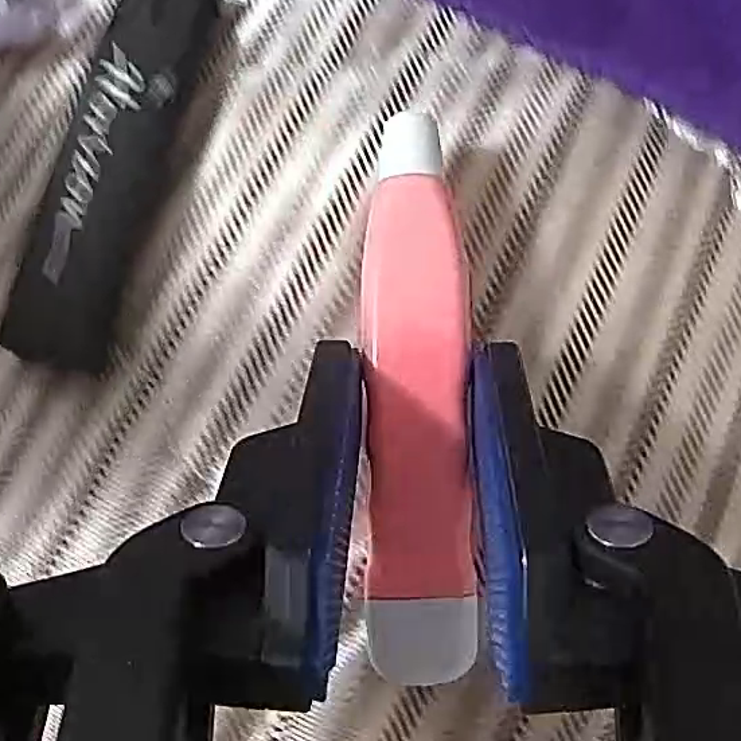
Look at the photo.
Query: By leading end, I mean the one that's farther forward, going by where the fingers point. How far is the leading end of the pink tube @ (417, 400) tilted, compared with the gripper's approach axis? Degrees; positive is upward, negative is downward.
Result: 50
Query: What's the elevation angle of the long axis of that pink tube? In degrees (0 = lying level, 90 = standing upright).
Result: 1°.
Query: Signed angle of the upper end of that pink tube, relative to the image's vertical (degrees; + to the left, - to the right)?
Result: 2
